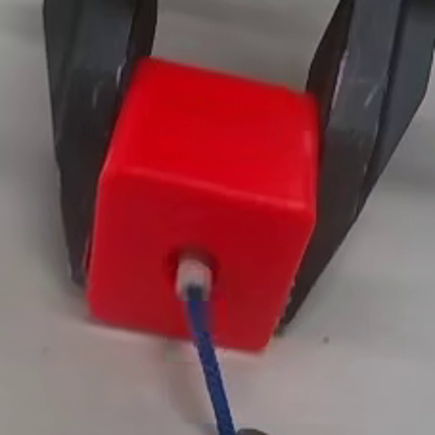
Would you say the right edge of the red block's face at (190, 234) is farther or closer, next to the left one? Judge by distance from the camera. Closer.
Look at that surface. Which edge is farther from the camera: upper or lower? Lower.
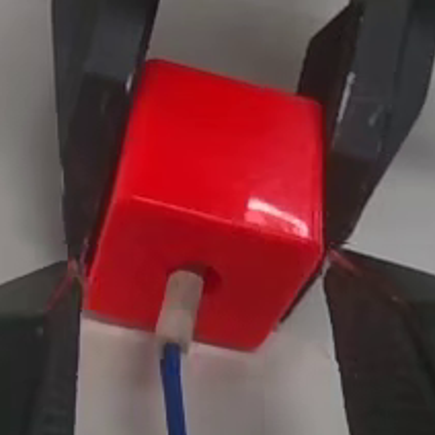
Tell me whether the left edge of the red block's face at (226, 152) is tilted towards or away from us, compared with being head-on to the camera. Towards.
